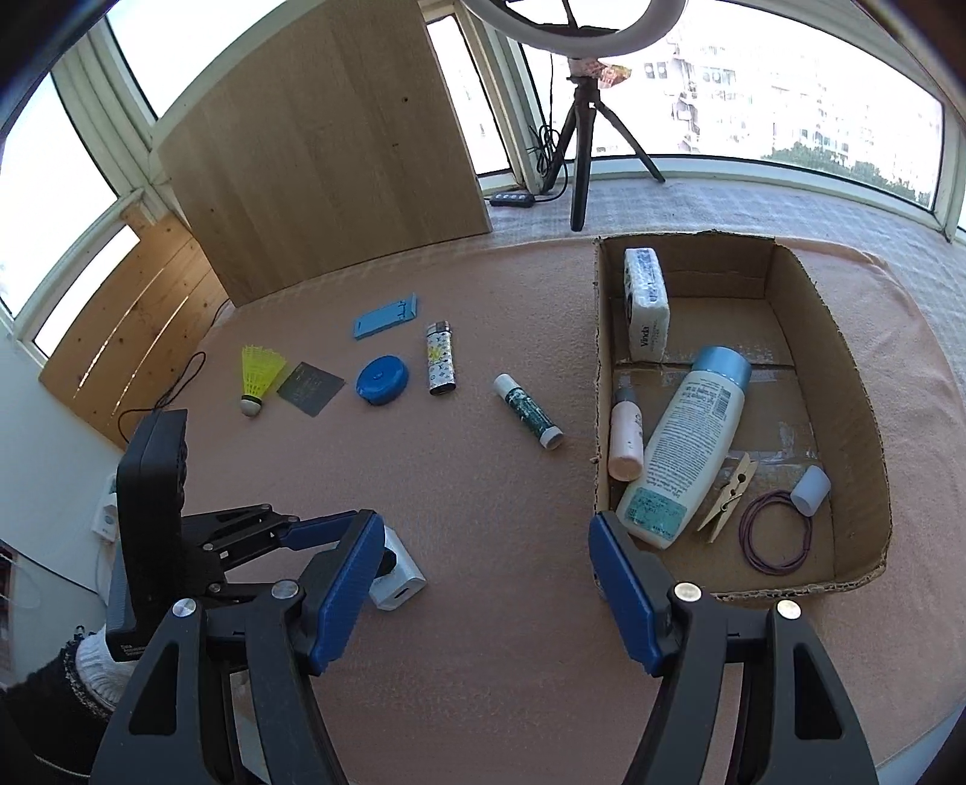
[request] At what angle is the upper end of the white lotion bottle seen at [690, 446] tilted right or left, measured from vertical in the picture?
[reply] Right by 25°
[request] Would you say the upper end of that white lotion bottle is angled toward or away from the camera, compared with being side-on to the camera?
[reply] Away
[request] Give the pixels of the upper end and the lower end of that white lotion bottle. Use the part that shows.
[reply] [729, 349] and [640, 539]
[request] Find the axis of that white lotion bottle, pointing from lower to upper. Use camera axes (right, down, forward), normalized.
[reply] [0.60, -0.73, 0.31]
